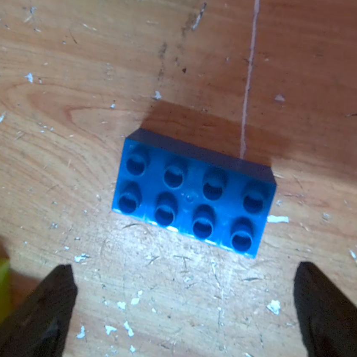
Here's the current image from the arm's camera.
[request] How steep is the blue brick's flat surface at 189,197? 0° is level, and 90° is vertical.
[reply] 2 deg
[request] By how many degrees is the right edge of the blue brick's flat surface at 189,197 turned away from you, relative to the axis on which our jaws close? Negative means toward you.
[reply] -7
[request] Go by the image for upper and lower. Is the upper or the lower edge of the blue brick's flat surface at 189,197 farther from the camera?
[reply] lower
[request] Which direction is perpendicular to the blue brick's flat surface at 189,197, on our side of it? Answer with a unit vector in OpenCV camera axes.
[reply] x=-0.16, y=0.34, z=-0.93
